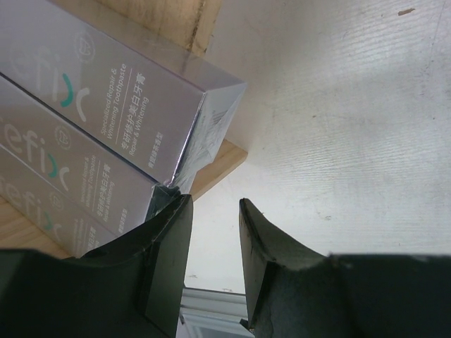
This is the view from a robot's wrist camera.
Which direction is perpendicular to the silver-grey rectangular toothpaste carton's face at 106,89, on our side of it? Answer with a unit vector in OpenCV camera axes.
(-0.42, 0.33, -0.85)

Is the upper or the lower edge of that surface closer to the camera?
upper

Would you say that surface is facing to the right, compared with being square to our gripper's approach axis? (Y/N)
N

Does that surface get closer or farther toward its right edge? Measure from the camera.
closer

